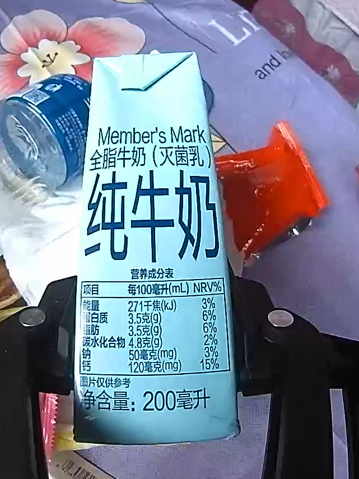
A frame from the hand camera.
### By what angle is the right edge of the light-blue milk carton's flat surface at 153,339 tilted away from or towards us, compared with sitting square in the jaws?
0 degrees.

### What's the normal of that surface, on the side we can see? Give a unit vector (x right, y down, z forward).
(0.09, -0.20, -0.98)

